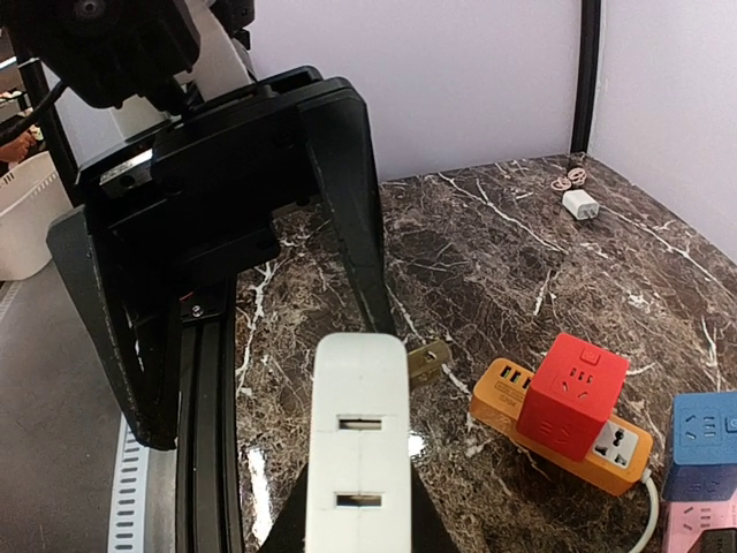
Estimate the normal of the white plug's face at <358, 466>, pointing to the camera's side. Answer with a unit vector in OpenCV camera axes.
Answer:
(0.01, -0.54, -0.84)
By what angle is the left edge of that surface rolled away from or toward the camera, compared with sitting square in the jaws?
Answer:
0°
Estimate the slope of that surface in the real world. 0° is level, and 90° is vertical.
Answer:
19°
